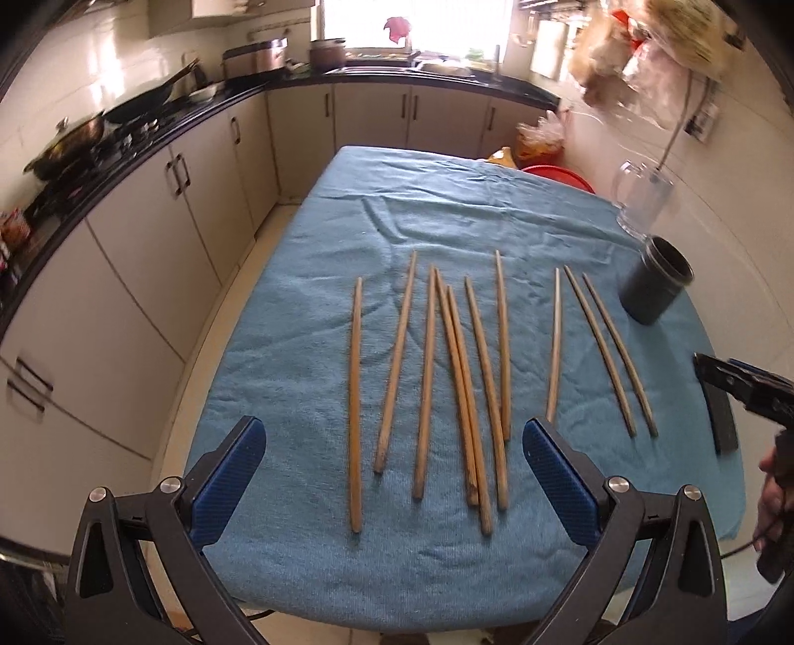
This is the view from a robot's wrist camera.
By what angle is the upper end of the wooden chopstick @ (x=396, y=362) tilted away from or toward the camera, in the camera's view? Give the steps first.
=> Ends: upper (x=414, y=250); lower (x=377, y=473)
Axis, lower to upper (right, down, forward): [0.14, -0.78, 0.61]
Result: 36 degrees away from the camera
